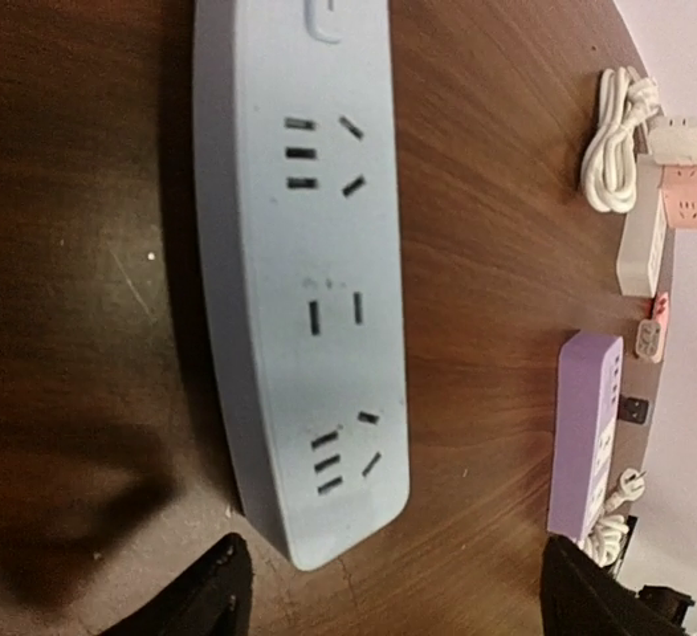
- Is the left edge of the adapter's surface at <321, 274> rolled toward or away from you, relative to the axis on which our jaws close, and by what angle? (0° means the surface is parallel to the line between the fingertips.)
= 47° toward
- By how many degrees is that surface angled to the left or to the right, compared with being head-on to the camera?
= 38° right
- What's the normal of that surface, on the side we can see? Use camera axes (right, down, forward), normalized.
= x=0.66, y=0.11, z=-0.74
